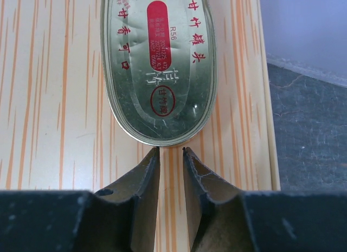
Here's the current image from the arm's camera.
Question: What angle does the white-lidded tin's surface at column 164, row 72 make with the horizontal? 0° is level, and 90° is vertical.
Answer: 10°.

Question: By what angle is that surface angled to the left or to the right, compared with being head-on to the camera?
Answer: 0°.

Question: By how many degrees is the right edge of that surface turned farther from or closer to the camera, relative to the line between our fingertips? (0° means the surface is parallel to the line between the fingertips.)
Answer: Farther from the camera by 3°.

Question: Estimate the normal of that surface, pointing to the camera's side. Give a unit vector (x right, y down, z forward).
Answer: [0.05, -0.02, -1.00]

